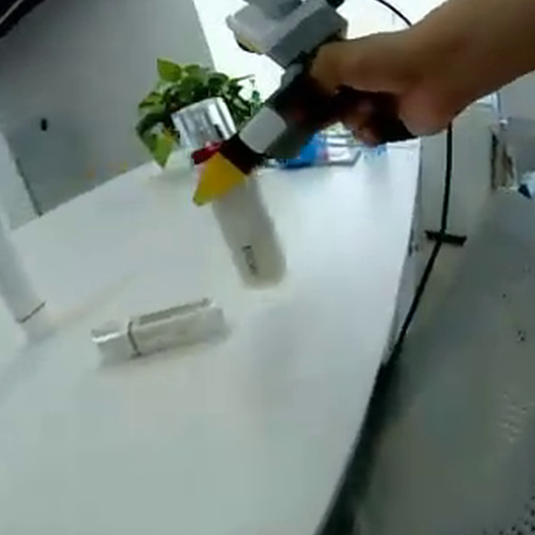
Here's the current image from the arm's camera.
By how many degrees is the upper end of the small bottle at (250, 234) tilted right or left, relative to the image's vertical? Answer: 20° left
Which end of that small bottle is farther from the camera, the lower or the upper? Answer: the lower end
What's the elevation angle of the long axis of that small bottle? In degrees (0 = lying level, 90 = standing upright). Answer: 81°
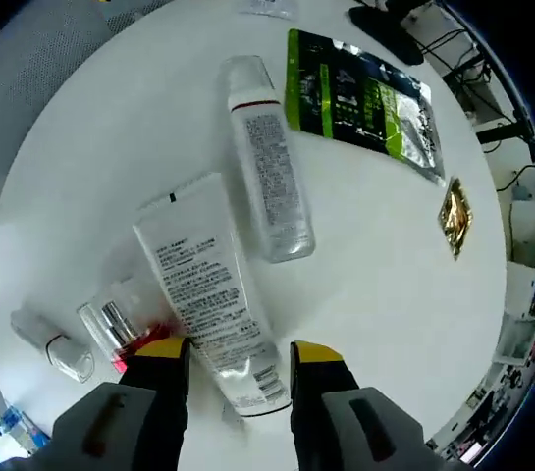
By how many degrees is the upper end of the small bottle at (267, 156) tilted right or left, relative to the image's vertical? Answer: 13° left
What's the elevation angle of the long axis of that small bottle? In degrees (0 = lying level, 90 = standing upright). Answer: 3°
